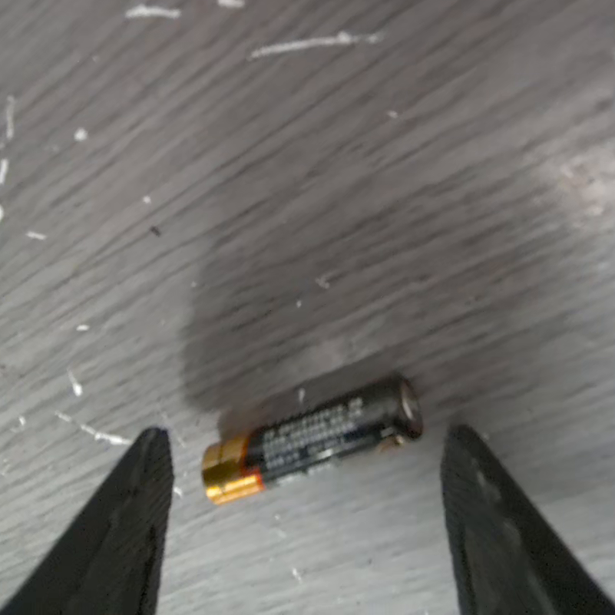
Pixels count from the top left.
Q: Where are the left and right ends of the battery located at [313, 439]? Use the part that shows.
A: [203, 485] and [416, 397]
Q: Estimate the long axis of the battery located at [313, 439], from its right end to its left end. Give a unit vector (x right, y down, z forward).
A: x=-0.85, y=0.38, z=0.38
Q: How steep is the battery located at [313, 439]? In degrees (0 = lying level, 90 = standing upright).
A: 3 degrees
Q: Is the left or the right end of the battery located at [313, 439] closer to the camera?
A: Right
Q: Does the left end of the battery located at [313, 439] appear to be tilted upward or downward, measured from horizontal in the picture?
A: Down
